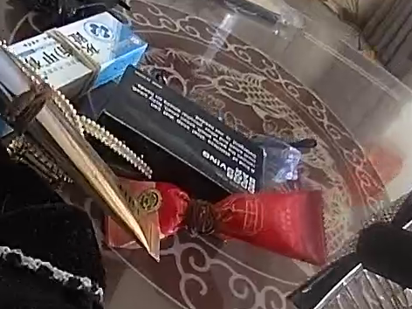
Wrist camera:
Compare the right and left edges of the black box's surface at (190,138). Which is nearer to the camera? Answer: left
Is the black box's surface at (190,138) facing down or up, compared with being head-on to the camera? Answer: up
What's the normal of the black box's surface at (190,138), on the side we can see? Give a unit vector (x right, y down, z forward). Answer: [0.54, -0.65, -0.54]
